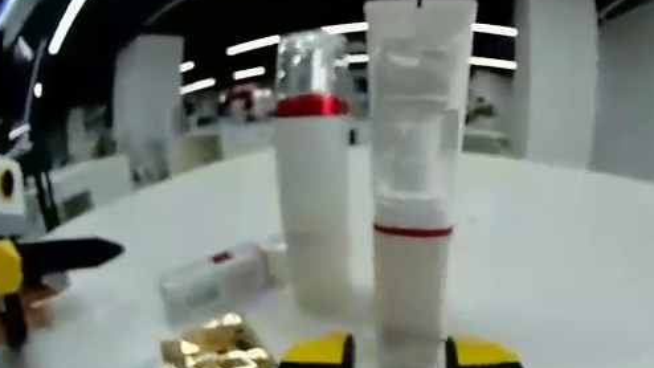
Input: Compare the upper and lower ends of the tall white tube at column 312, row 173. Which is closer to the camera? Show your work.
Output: Ends: upper column 311, row 32; lower column 329, row 314
Axis, lower to upper (right, down, forward): [-0.07, -0.98, -0.18]
Result: the upper end
